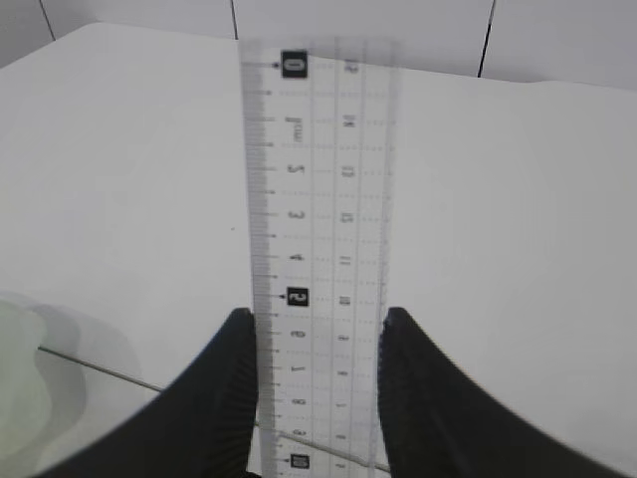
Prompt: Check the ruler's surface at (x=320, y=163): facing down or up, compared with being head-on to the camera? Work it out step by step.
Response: Normal (right, down, forward): (-0.06, 0.33, -0.94)
Result: Down

